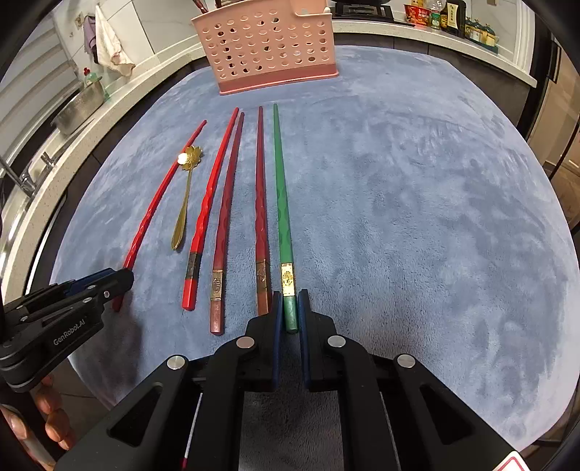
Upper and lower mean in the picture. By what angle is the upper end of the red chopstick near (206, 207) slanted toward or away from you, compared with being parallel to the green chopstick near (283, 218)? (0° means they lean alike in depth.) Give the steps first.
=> Ends: upper (238, 107); lower (187, 310)
Axis, lower to upper (right, down, forward): x=0.00, y=-0.86, z=0.50
Other ends: upper (275, 103); lower (292, 333)
Other axis, lower to upper: x=-0.07, y=-0.85, z=0.52
Result: 3° toward.
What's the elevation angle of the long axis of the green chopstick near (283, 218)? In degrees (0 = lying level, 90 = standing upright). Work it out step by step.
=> Ends: lower (292, 333); upper (275, 103)
Axis, upper to lower (right, down, forward): x=0.07, y=0.85, z=-0.52
Up: x=-0.18, y=-0.49, z=-0.85
Result: 1°.
